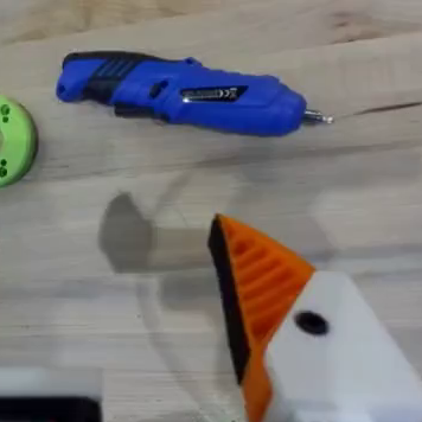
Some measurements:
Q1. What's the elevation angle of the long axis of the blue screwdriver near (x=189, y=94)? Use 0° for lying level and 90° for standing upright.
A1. 2 degrees

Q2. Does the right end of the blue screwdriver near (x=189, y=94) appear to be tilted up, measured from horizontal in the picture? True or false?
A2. false

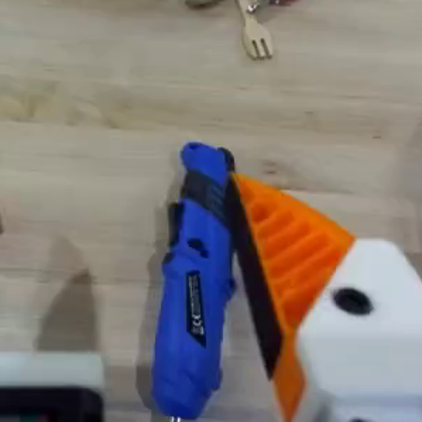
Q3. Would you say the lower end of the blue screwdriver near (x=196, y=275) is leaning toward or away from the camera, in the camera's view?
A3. toward

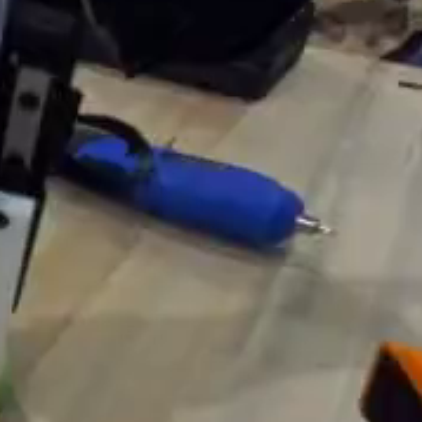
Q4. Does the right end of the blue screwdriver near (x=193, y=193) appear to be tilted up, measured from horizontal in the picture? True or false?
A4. false

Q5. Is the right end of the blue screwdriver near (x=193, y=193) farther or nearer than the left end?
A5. nearer

